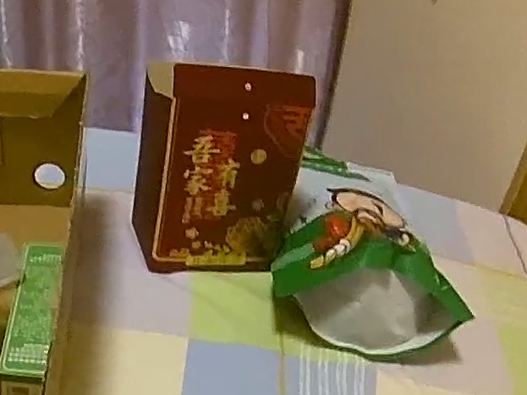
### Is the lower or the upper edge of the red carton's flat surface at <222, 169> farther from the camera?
lower

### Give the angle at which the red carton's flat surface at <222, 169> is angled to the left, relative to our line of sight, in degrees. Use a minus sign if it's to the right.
-21

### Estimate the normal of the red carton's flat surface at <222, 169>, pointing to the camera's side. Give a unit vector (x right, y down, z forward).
[0.34, 0.54, -0.77]

